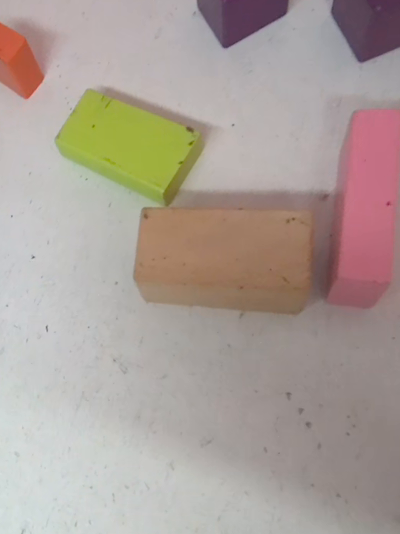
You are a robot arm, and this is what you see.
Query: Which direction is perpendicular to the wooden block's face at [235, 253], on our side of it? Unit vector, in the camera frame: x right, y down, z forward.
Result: x=-0.05, y=-0.31, z=-0.95
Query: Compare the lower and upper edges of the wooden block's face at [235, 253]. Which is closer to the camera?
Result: The lower edge.
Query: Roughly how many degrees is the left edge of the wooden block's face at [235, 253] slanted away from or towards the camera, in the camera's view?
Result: 0 degrees.
